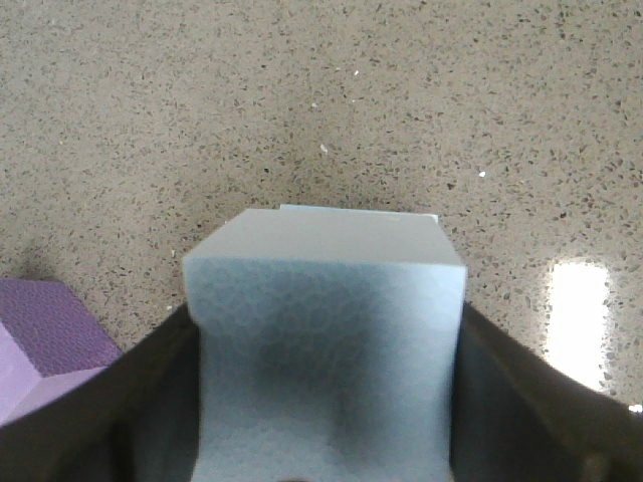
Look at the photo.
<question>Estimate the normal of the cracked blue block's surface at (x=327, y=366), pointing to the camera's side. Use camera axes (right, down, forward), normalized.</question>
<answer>(-0.03, 0.24, -0.97)</answer>
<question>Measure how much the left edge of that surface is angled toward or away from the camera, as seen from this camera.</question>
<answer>1 degree away</answer>
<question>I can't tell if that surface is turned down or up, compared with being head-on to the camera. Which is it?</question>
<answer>down</answer>
